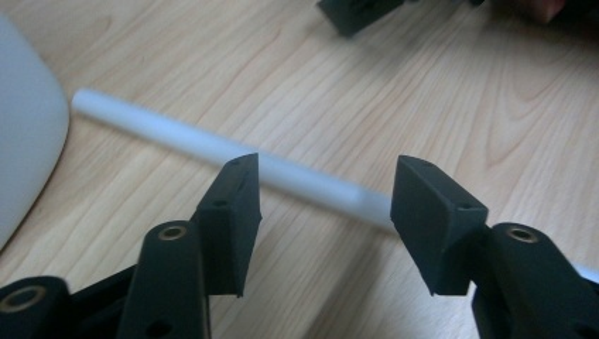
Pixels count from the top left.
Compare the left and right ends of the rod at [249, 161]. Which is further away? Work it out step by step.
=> Ends: right [398, 215]; left [73, 98]
Axis, left to right (right, down, forward): [0.93, 0.33, -0.16]
Result: left
